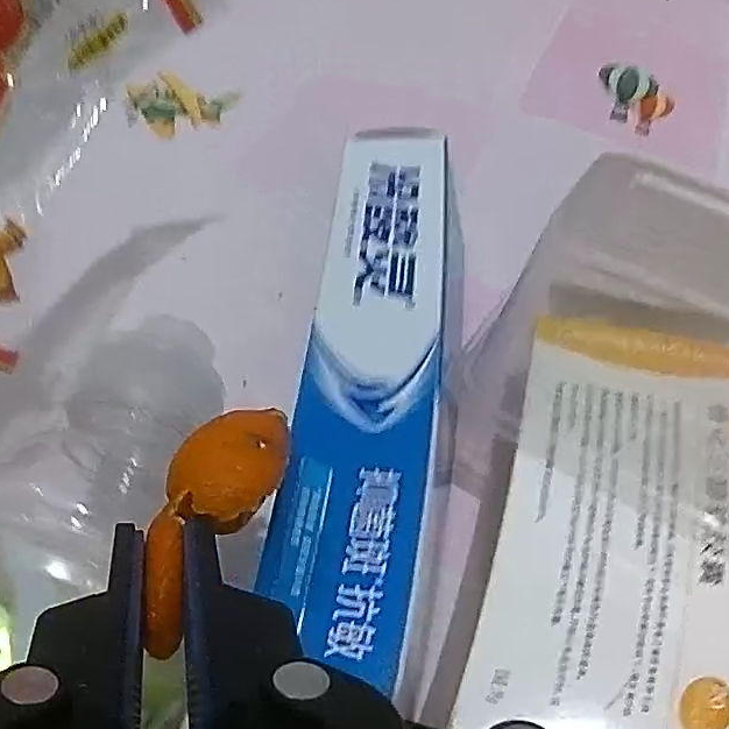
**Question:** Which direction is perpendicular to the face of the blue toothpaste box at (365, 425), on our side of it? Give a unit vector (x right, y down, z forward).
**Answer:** [-0.08, -0.60, -0.80]

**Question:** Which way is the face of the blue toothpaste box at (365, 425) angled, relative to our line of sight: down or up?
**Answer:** up

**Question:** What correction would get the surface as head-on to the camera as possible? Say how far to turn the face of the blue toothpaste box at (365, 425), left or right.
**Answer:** turn it right by 5°

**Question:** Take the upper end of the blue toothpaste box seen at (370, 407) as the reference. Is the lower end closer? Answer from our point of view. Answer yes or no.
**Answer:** yes

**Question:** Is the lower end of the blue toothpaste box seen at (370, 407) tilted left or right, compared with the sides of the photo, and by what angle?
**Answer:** left by 8°

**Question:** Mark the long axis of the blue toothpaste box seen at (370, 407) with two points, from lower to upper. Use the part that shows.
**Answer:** (322, 682) and (396, 129)

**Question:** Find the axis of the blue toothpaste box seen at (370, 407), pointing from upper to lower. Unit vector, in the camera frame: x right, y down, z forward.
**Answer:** [-0.11, 0.80, -0.59]

